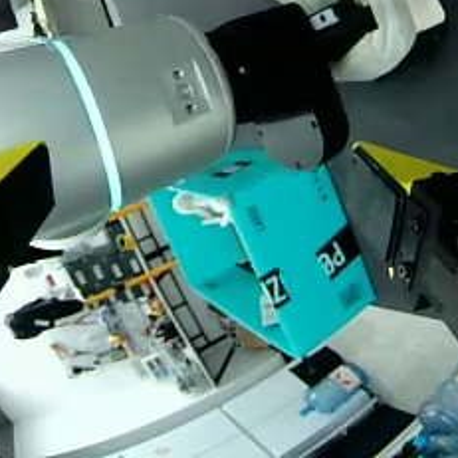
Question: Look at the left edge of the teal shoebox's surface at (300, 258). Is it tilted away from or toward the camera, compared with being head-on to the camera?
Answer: Toward the camera

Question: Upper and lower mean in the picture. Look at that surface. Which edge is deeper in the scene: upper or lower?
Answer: The lower edge

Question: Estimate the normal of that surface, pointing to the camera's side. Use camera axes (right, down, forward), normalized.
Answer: (0.45, 0.13, -0.88)

